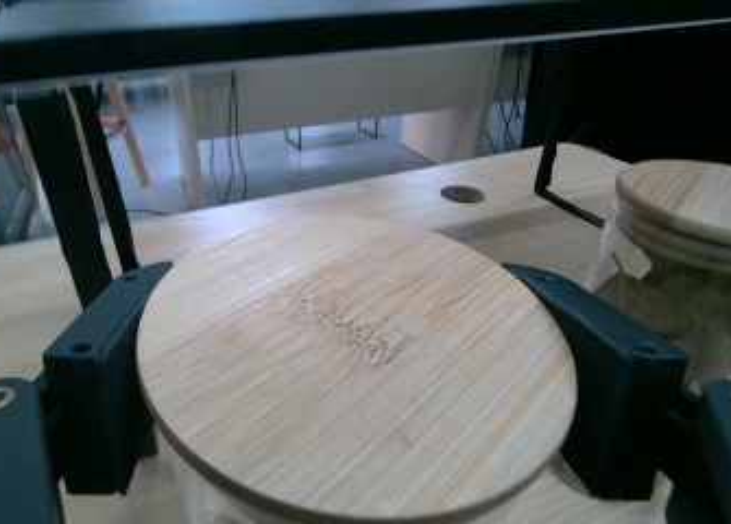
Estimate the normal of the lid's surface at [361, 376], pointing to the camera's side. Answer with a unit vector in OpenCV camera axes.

(0.11, -0.83, -0.55)

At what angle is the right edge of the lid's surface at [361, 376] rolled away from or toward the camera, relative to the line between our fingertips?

Away by 1 degree.

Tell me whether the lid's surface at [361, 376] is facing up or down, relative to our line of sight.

Up.

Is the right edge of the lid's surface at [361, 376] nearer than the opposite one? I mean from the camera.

No.

